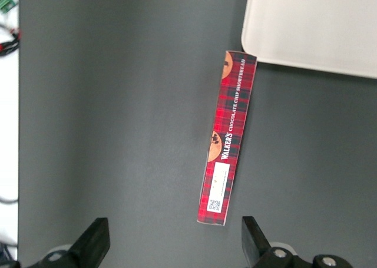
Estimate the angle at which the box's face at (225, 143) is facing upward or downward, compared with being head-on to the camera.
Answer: 9 degrees down
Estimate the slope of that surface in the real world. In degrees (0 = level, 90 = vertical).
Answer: 1 degree
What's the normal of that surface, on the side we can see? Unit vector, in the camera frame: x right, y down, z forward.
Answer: [-0.08, 0.11, -0.99]
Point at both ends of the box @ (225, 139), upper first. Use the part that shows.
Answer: (241, 52) and (210, 224)
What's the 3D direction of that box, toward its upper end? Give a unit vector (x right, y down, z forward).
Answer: [0.15, -0.98, -0.12]
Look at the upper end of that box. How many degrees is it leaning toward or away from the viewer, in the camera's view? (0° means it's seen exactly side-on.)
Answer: 8 degrees toward
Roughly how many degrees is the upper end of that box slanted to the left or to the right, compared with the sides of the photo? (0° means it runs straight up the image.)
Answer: 10 degrees right
